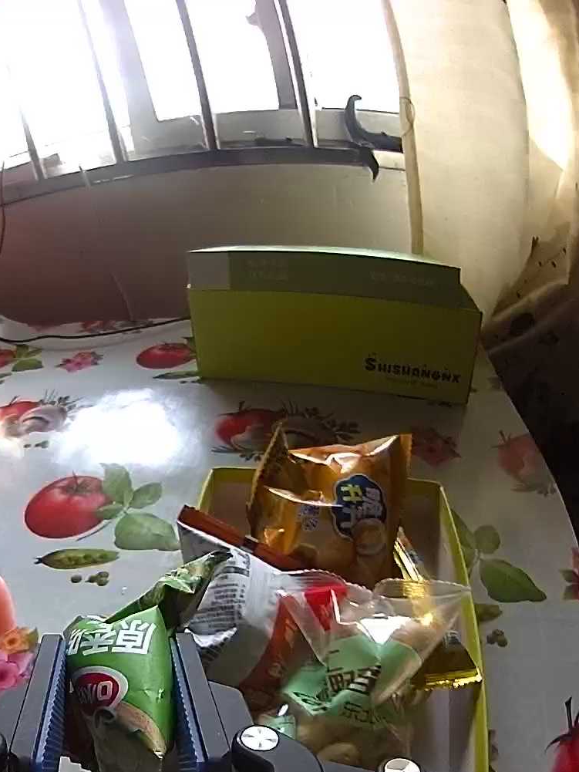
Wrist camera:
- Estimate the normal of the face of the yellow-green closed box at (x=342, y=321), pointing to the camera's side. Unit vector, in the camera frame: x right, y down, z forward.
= x=-0.11, y=0.49, z=-0.87
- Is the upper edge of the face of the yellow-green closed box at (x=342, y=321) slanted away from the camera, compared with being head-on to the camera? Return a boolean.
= False
